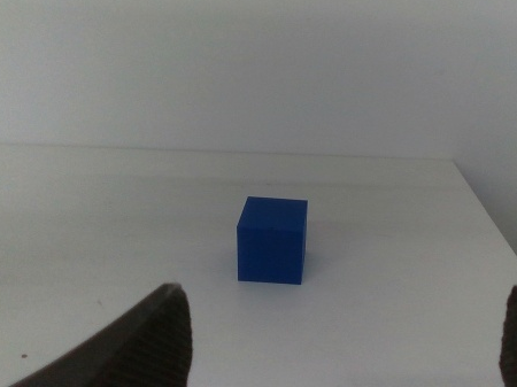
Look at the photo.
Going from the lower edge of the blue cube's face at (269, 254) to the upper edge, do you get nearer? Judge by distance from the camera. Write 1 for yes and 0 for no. 1
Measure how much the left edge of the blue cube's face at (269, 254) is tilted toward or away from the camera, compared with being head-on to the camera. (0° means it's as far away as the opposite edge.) away by 8 degrees
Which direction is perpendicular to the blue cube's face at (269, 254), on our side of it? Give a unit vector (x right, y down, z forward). x=-0.13, y=0.50, z=-0.86
